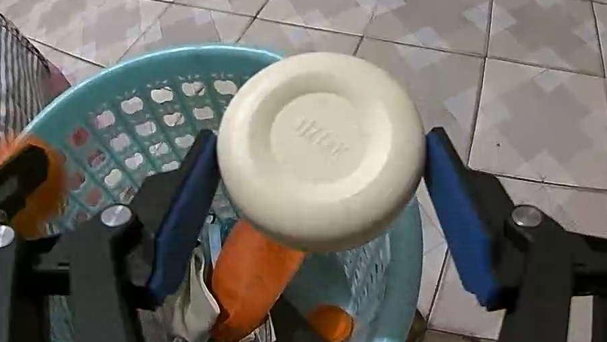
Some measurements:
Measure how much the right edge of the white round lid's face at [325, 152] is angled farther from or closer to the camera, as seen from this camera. 0 deg
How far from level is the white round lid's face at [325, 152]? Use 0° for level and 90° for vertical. 15 deg
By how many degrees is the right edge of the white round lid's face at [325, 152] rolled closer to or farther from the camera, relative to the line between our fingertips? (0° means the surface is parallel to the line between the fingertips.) closer by 1 deg
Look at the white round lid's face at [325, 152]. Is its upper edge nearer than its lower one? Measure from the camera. no
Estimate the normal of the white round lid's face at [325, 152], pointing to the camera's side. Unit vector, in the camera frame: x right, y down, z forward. [-0.05, -0.29, -0.96]
